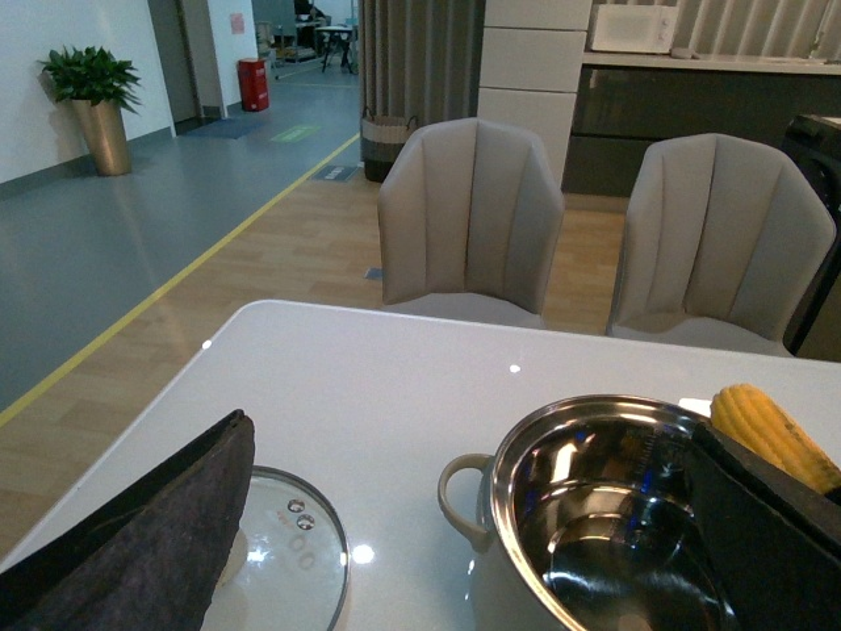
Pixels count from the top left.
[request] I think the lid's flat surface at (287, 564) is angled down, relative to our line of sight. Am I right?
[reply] no
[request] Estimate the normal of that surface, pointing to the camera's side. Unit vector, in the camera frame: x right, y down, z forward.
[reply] (0.01, -0.86, -0.51)
